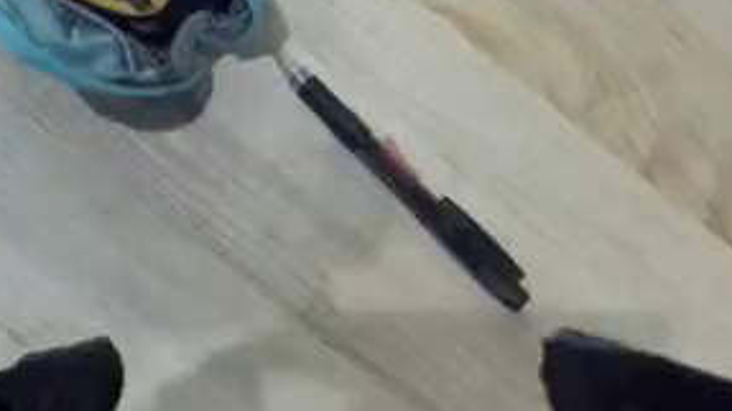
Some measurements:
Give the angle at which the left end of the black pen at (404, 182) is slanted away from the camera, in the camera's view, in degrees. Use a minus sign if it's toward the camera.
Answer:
-1
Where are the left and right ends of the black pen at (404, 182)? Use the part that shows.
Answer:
(278, 60) and (529, 302)
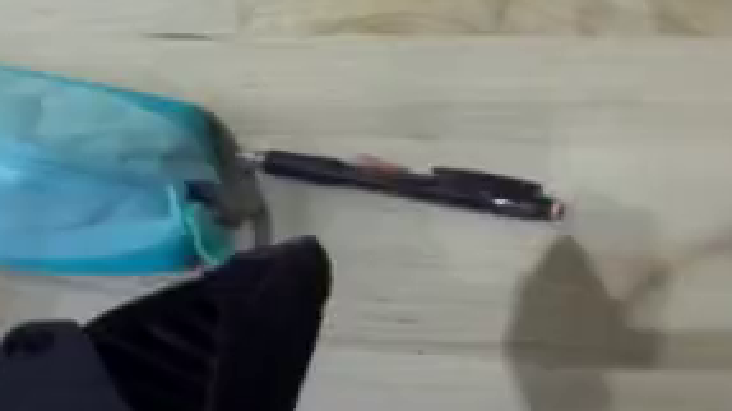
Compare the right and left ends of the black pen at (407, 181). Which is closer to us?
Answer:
right
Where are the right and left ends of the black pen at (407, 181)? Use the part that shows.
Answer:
(564, 204) and (243, 157)
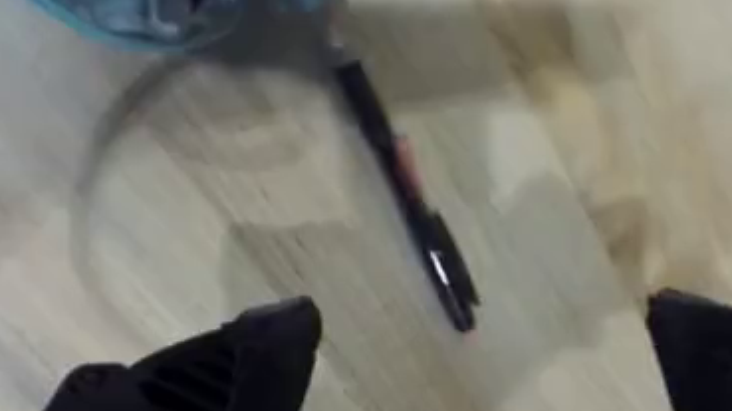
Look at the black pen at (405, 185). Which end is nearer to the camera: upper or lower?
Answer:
upper
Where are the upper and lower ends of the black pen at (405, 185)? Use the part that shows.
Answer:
(331, 35) and (474, 327)
